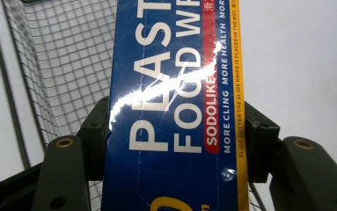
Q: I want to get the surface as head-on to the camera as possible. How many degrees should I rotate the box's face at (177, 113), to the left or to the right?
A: turn it 6 degrees left
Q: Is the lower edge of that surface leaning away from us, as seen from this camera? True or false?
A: false
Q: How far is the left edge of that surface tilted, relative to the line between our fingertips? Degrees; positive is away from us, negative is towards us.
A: 2
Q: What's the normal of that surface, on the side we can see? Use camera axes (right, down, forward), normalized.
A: x=0.06, y=-0.21, z=-0.97
